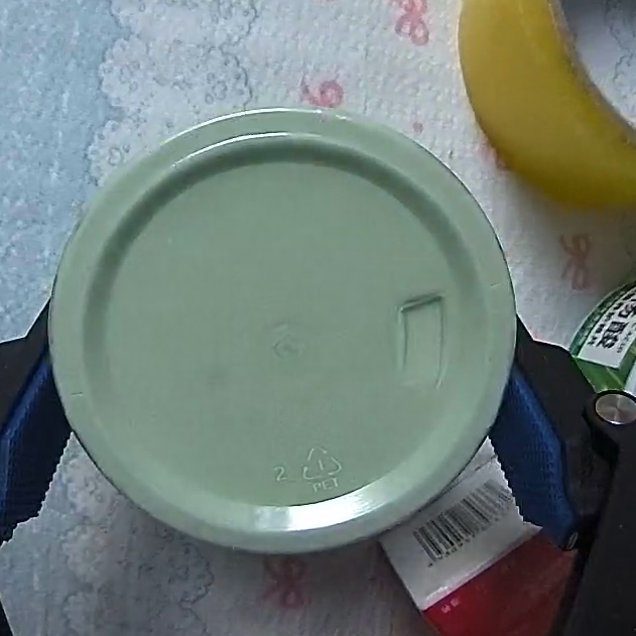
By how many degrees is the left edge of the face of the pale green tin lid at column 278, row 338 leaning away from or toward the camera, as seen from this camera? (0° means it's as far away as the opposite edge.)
4 degrees toward
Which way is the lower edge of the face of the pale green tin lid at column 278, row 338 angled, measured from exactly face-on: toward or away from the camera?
away
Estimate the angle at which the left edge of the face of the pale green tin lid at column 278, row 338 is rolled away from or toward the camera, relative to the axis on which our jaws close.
3 degrees toward
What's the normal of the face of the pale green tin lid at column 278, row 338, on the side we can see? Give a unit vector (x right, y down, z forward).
[0.13, 0.11, -0.98]
